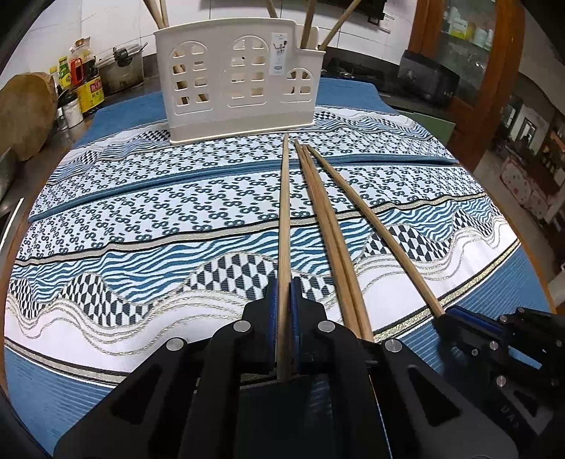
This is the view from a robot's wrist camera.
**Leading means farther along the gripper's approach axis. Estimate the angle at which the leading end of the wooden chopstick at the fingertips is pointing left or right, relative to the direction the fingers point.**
Right by 1 deg

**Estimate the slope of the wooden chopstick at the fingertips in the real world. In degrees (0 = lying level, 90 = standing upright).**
2 deg

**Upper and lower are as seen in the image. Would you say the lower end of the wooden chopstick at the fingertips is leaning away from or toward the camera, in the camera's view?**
Toward

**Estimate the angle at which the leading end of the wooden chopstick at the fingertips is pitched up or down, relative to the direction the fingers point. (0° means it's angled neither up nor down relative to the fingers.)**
Up by 36 deg

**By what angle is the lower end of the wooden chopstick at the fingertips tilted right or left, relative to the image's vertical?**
Left by 1 deg

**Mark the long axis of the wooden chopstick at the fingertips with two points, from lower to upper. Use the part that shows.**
(283, 379) and (285, 133)

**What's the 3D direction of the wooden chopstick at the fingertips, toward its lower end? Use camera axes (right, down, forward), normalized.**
[-0.01, 0.78, -0.63]

